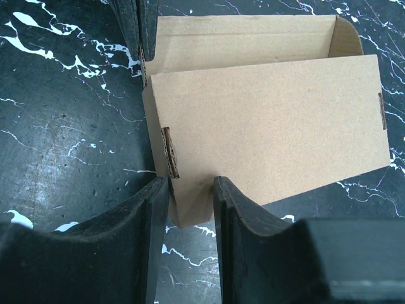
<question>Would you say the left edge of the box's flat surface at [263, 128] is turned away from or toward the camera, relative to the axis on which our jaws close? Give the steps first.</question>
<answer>Normal (right, down, forward): [0.32, -0.02, -0.95]
Line between the fingertips: [1.00, 0.00, 0.03]
Result: Toward the camera</answer>
